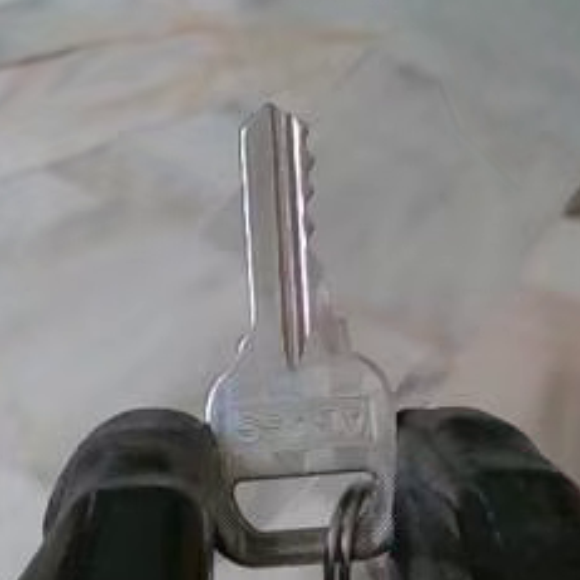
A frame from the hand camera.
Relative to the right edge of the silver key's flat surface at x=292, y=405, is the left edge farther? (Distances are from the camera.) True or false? false
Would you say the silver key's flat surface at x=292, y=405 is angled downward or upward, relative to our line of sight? upward
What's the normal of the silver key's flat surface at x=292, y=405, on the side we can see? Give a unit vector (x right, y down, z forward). x=0.19, y=-0.57, z=-0.80
